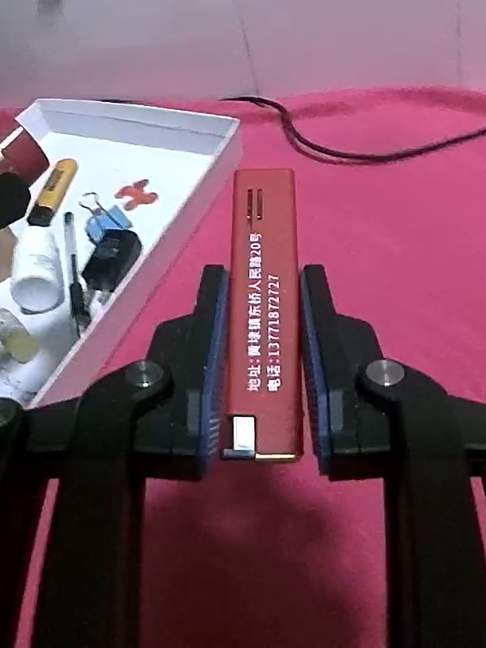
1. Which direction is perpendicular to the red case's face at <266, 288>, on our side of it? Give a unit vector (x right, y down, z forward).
(-0.05, -0.37, -0.93)
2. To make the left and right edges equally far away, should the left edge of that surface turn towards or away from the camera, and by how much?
turn it towards the camera by 1 deg
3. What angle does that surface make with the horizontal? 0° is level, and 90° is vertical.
14 deg
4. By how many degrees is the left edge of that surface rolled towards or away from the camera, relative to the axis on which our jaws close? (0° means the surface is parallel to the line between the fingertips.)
away by 1 deg
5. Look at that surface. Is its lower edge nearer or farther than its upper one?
nearer
